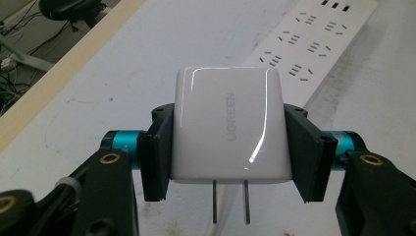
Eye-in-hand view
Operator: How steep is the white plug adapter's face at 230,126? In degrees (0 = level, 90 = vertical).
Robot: 11 degrees
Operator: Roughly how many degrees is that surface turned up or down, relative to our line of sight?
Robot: 19 degrees up
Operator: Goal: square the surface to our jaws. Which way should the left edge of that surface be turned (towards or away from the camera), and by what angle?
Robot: turn it 4 degrees towards the camera
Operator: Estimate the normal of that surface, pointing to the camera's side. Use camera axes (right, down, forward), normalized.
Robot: [-0.06, -0.36, -0.93]
